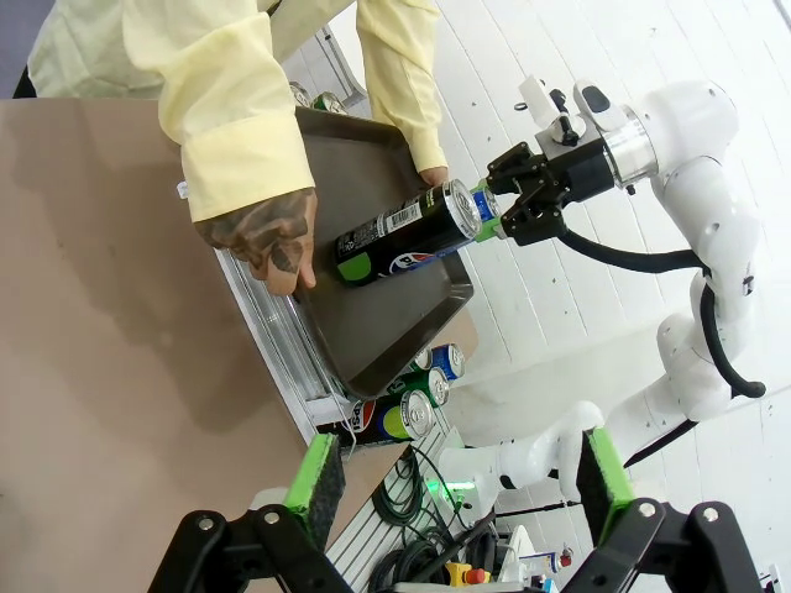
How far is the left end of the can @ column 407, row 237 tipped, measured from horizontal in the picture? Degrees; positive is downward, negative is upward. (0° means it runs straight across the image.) 25
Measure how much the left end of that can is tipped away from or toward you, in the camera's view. 25 degrees away
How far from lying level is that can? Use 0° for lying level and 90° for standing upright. 89 degrees
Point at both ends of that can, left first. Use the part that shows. column 338, row 269 and column 475, row 205
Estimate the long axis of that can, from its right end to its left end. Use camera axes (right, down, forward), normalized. (-0.82, 0.33, 0.48)
